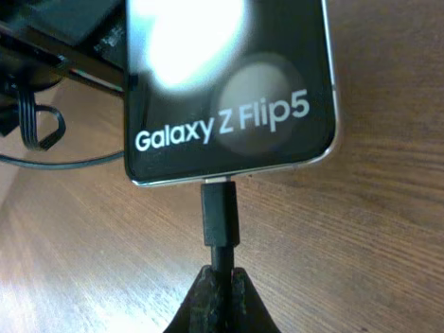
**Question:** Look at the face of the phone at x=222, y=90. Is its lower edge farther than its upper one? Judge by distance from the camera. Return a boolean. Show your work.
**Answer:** Normal (right, down, forward): [-0.41, -0.11, -0.90]
Result: False

